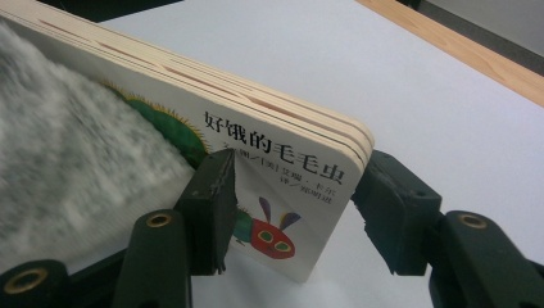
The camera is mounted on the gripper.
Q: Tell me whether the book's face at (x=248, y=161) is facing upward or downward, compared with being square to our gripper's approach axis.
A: Down.
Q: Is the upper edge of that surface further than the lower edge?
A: No.
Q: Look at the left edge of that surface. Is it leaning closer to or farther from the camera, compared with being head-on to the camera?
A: Farther.
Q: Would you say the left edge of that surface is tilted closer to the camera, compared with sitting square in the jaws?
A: No.
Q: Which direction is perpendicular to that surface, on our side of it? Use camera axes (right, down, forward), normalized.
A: [-0.44, 0.62, -0.65]
